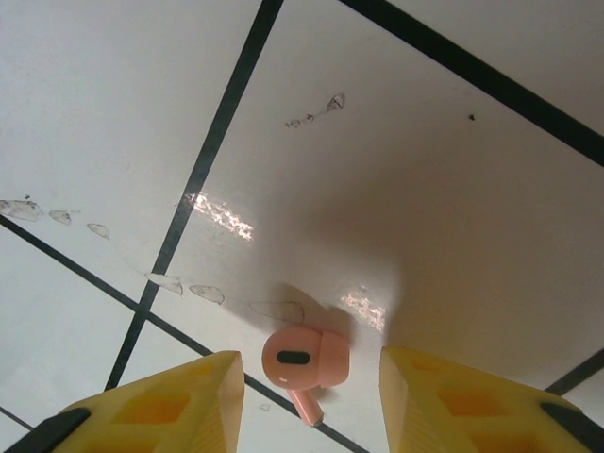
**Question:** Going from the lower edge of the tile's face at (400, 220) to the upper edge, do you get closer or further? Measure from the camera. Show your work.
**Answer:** Normal (right, down, forward): x=-0.26, y=0.38, z=-0.89
Result: Closer

